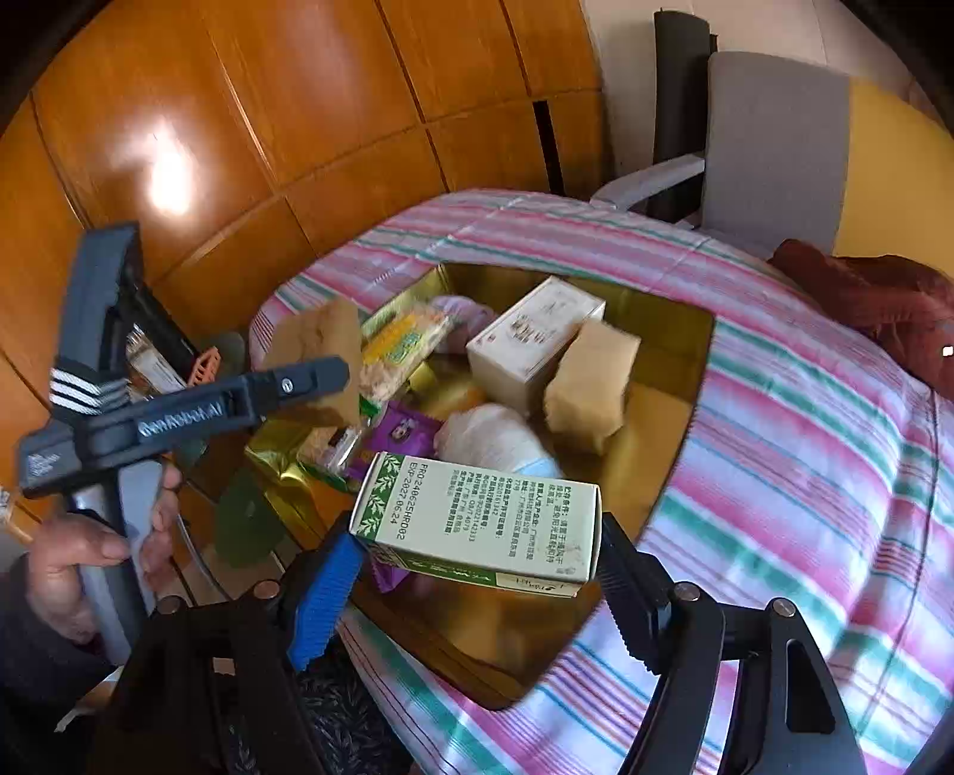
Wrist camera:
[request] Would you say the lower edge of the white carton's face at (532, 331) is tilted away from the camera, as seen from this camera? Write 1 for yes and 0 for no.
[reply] 0
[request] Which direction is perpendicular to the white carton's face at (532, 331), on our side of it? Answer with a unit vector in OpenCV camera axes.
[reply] x=-0.14, y=-0.60, z=-0.78
